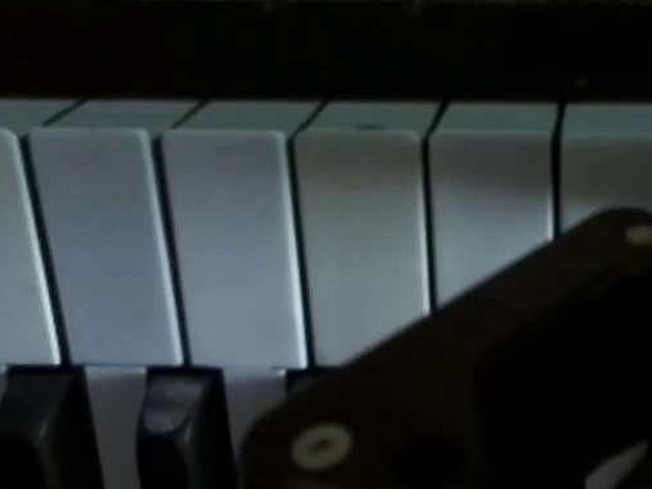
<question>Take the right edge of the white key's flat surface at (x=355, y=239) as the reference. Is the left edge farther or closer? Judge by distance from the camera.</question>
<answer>Farther</answer>
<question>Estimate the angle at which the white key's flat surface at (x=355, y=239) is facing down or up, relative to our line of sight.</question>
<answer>Down by 27 deg</answer>
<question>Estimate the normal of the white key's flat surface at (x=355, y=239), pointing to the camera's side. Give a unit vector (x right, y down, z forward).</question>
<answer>(-0.26, 0.45, -0.85)</answer>
